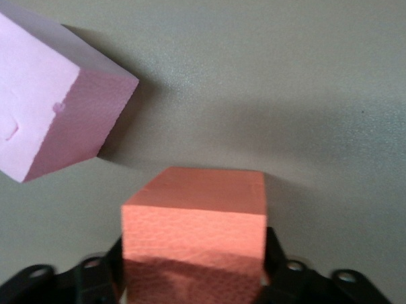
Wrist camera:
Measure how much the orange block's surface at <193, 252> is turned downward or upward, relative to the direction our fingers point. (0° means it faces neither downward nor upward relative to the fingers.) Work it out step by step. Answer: Normal (right, down, forward): (-0.13, 0.22, -0.97)
Fingers: (0.06, -0.11, 0.99)
Result: Downward by 6°.
